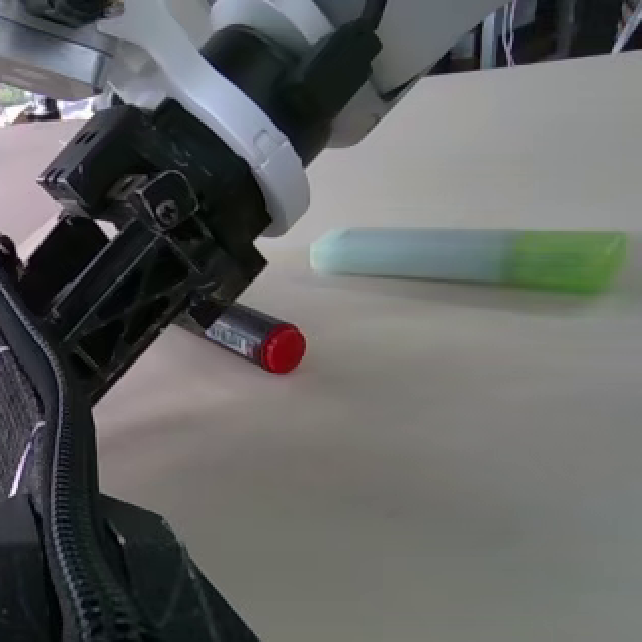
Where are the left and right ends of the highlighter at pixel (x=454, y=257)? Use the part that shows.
(x=312, y=249) and (x=621, y=266)
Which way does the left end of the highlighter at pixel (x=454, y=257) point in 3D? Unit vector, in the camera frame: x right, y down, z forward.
x=-0.92, y=-0.14, z=0.38
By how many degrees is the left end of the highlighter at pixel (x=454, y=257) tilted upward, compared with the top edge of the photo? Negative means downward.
3
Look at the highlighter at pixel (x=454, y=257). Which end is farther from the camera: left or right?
left
